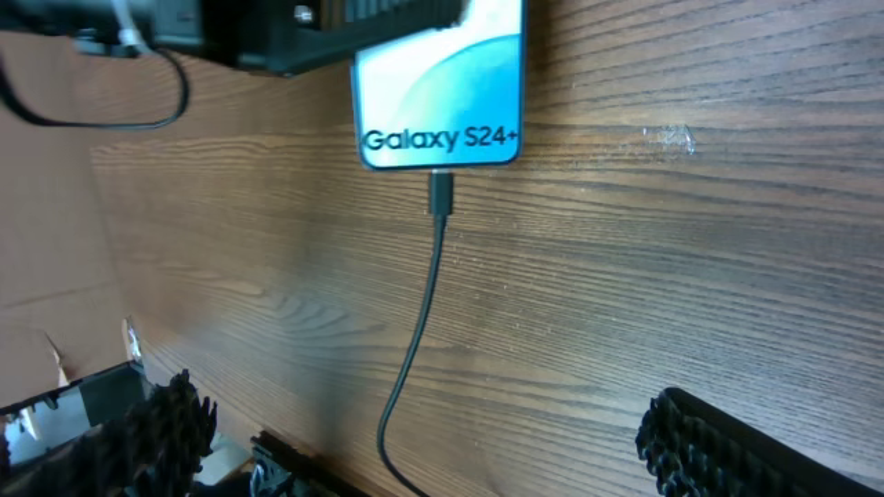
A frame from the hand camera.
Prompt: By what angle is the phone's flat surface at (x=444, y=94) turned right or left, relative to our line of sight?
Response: 4° right

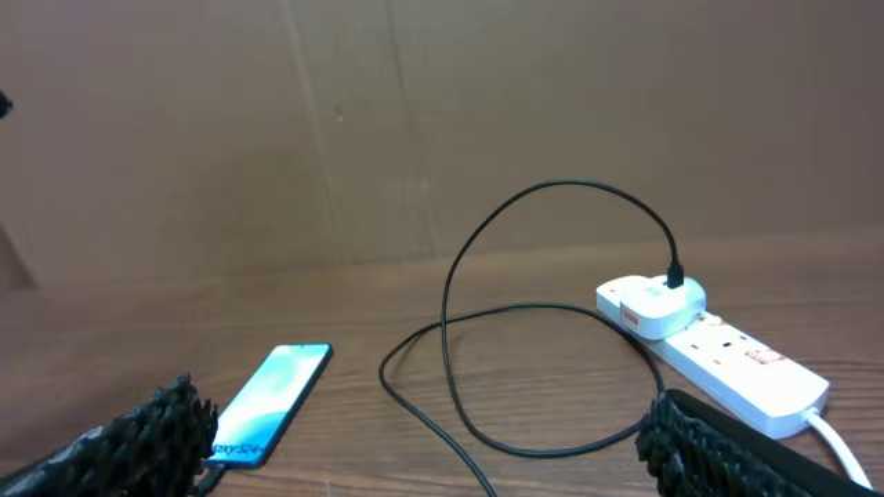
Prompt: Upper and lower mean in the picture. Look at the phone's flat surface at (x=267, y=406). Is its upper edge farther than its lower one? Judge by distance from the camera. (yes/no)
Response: yes

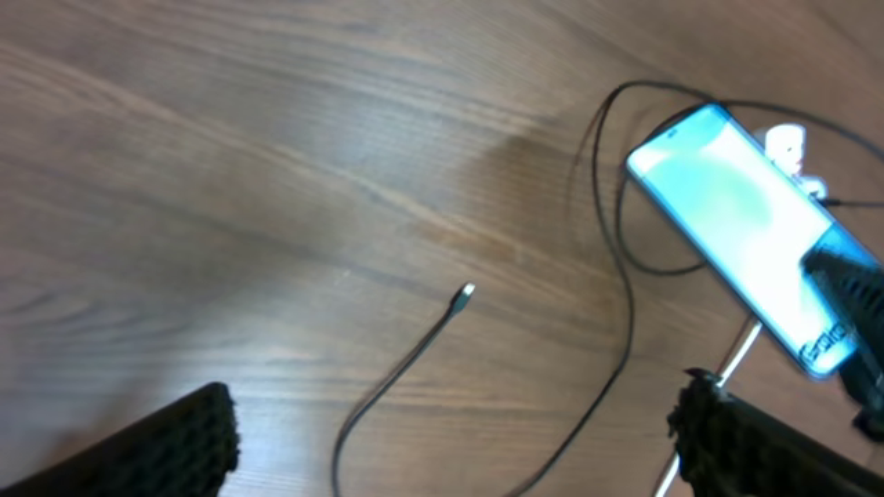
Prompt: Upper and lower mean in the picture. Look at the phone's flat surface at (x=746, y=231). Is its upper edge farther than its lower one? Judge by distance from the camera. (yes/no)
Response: yes

